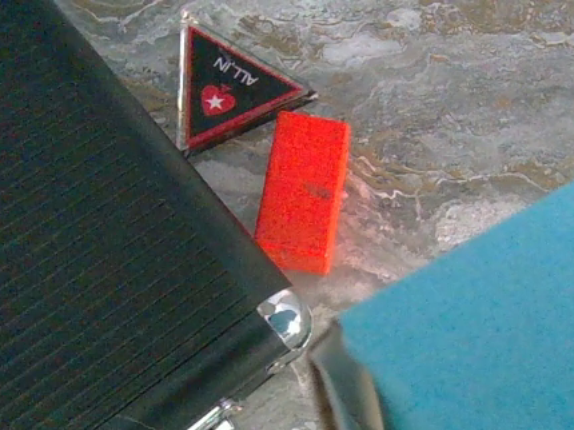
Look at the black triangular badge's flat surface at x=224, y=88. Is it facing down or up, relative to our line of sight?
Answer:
up
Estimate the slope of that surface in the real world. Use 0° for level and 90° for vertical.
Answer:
1 deg
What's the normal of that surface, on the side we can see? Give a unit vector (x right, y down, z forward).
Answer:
x=-0.06, y=-0.36, z=-0.93
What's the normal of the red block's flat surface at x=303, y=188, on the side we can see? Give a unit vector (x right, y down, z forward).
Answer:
x=-0.05, y=-0.35, z=-0.94
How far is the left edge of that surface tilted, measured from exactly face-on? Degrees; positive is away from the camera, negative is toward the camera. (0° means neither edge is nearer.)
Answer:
1
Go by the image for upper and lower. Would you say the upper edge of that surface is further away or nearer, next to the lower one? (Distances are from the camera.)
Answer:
further away
